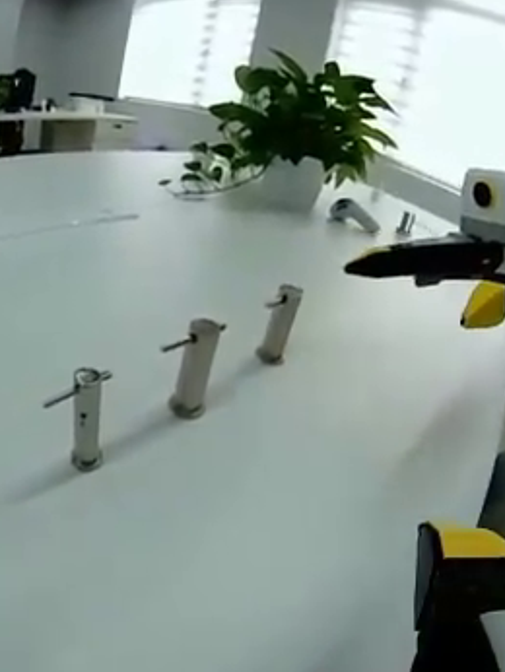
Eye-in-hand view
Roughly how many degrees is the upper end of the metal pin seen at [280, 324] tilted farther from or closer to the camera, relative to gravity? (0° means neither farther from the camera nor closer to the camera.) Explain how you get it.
Ends: upper [292, 285]; lower [267, 362]
Axis, lower to upper (right, down, forward): [0.26, -0.84, -0.48]
Up: [0.26, -0.83, -0.50]
Result: Farther by 1 deg
